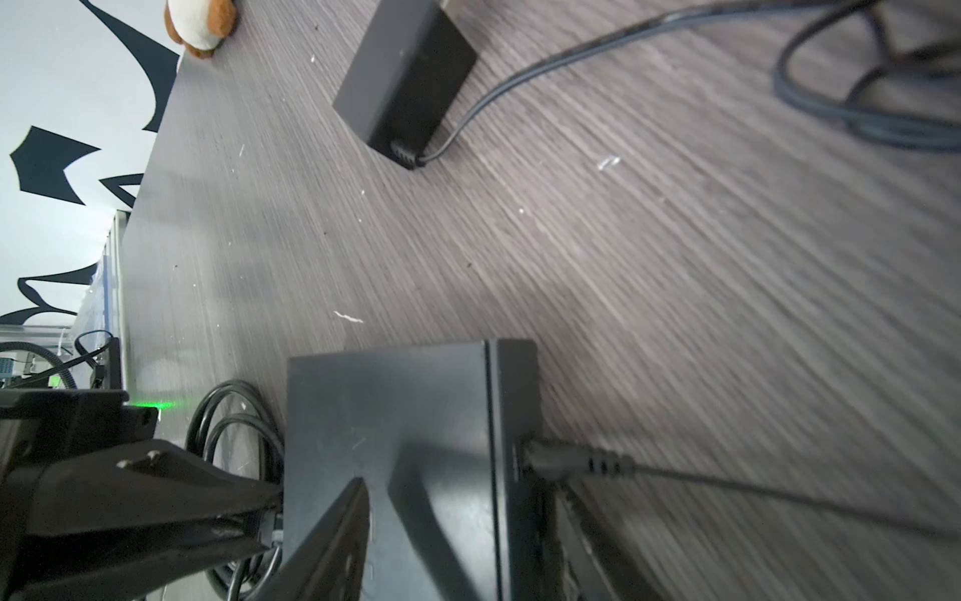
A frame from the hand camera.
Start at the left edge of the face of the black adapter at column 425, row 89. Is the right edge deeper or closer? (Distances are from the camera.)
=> Deeper.
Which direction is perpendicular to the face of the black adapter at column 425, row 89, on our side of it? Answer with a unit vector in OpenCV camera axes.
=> (0.60, 0.62, -0.51)
